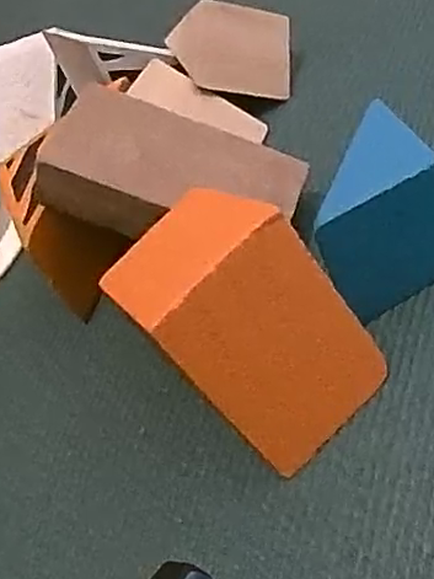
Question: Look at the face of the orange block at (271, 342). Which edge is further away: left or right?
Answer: Right.

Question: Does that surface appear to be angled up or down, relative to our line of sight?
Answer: Down.

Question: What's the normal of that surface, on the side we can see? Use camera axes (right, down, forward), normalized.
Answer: [0.35, 0.20, -0.92]

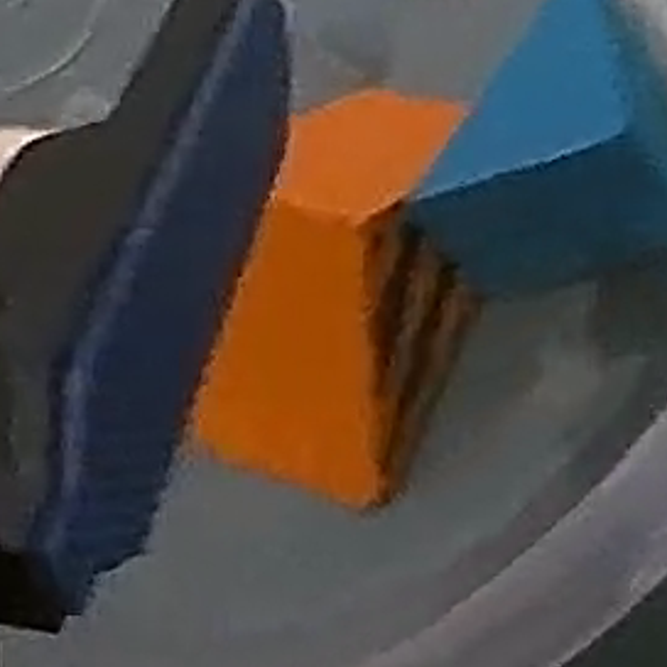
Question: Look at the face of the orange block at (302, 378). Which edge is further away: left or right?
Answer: Left.

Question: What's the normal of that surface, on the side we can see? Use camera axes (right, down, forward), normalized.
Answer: [-0.56, 0.35, -0.76]

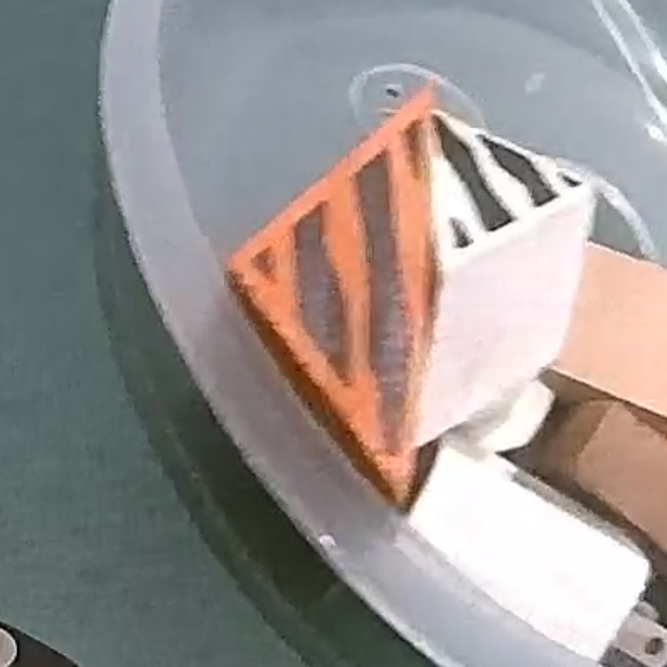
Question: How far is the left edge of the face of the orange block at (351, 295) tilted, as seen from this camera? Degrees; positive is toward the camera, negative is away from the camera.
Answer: 2

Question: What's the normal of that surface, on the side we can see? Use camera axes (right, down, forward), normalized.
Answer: [0.03, -0.32, -0.95]

